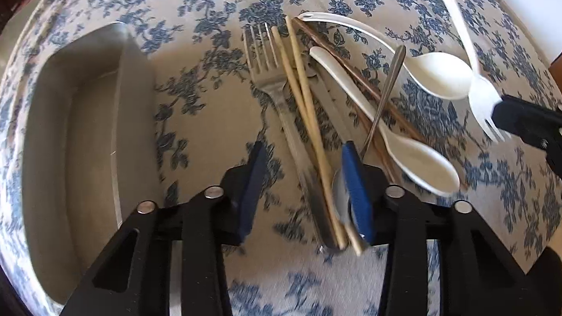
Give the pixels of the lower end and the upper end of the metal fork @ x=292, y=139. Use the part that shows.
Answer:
x=337, y=251 and x=252, y=24
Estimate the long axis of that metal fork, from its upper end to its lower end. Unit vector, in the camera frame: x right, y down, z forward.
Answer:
[0.31, 0.92, -0.25]
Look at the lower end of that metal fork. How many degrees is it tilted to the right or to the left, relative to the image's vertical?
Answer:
Right by 21°
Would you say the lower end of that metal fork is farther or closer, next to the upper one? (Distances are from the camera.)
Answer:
Closer
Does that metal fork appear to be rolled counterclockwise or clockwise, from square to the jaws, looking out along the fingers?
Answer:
CCW
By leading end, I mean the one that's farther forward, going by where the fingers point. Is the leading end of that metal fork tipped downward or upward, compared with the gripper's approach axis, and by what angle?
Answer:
Up by 44°
